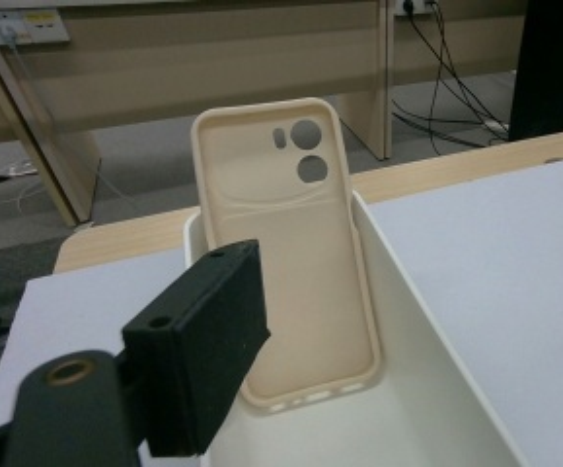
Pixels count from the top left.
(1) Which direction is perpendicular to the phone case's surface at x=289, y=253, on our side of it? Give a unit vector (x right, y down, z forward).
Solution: (-0.06, -0.01, -1.00)
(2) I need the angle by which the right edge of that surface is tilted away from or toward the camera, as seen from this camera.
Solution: 2 degrees toward.
